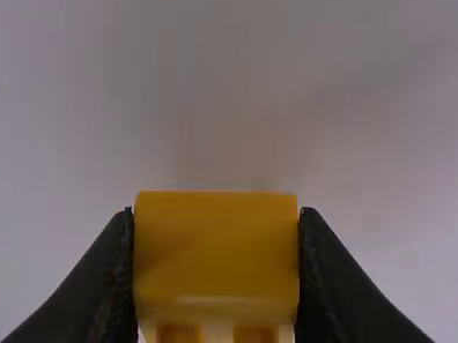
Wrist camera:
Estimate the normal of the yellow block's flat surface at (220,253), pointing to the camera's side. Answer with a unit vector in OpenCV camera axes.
x=0.01, y=-0.25, z=-0.97

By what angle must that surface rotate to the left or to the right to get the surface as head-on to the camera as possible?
0°.

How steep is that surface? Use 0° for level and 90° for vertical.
62°.

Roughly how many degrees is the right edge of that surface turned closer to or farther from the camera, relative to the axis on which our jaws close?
0°.

